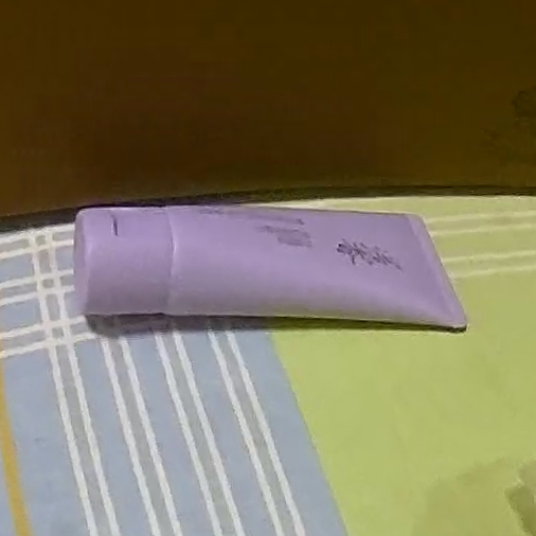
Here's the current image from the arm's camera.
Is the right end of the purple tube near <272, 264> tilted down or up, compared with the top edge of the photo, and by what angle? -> 1 deg down.
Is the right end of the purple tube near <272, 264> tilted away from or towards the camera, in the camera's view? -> Away.
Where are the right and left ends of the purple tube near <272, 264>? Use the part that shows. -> <469, 274> and <74, 264>
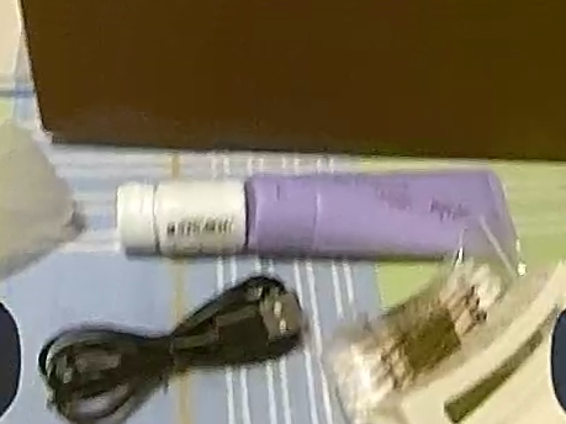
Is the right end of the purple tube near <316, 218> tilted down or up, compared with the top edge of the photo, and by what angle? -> 1 deg up.
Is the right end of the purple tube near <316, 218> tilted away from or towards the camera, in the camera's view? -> Away.
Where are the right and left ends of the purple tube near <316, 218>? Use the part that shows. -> <513, 211> and <117, 220>
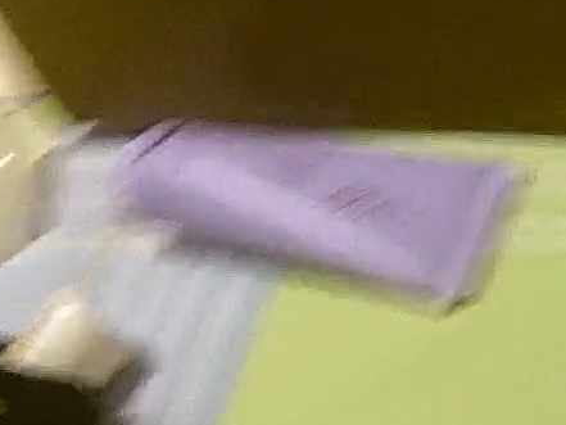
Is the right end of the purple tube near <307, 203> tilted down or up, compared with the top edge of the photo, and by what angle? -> 13 deg down.
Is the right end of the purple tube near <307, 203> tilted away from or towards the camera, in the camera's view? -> Towards.
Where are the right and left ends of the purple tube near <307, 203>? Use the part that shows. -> <499, 246> and <118, 161>
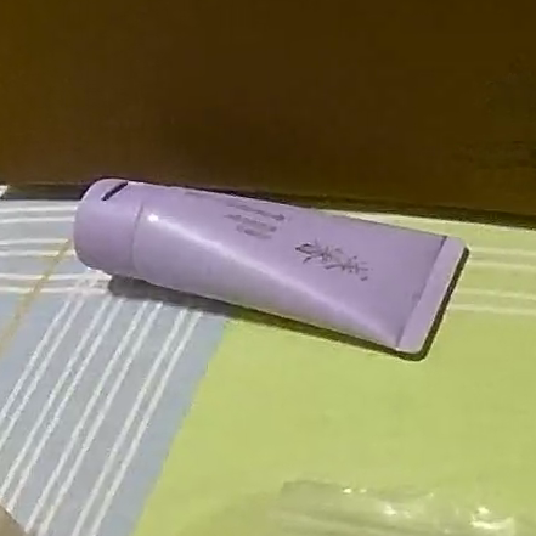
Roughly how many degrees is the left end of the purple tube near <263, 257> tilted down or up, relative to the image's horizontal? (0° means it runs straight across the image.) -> 15 deg up.
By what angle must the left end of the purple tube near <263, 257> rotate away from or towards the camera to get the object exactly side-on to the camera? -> Turn it 18 deg towards the camera.
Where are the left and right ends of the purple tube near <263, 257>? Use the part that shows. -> <77, 212> and <449, 309>
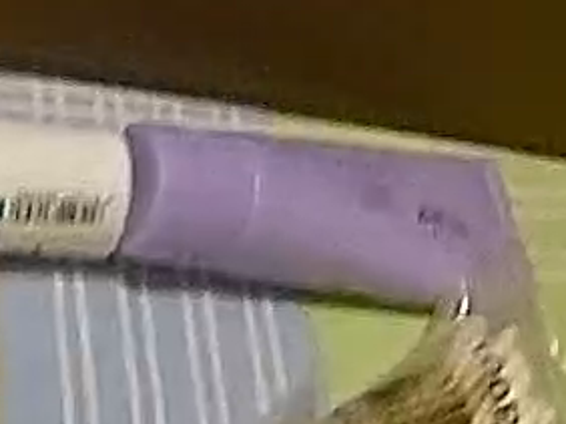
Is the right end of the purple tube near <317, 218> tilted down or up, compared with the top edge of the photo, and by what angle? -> 8 deg down.
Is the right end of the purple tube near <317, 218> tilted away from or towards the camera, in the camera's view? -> Away.
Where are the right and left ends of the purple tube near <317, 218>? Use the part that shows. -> <514, 245> and <118, 190>
